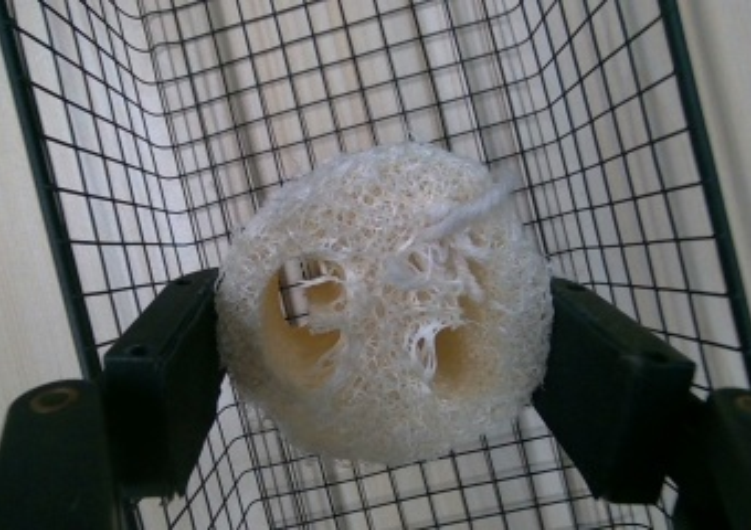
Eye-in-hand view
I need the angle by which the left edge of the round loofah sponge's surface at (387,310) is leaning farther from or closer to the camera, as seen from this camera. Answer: 5° closer to the camera.
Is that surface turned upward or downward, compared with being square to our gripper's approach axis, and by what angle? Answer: 5° upward.
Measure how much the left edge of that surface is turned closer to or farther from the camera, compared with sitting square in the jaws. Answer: 2° farther from the camera.
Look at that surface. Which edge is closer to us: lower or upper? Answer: The upper edge.
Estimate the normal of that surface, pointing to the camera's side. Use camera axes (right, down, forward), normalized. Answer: [0.07, 0.23, -0.97]
